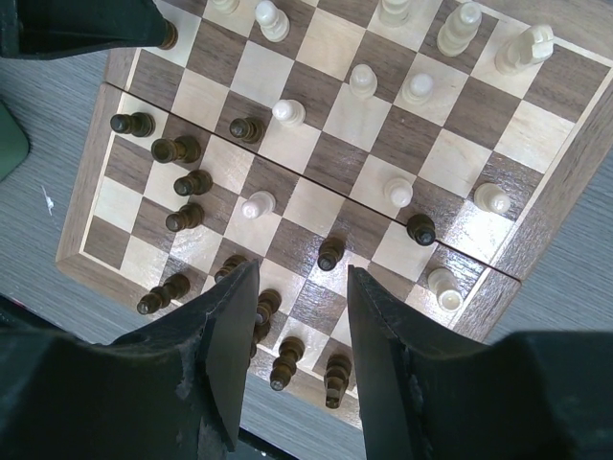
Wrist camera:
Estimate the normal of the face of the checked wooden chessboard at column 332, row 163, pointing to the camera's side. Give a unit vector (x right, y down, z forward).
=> [-0.18, 0.22, -0.96]
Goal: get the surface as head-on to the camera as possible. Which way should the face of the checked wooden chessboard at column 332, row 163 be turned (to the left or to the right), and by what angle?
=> turn it 6° right
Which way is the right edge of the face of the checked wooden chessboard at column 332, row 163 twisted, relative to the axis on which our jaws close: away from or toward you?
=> toward
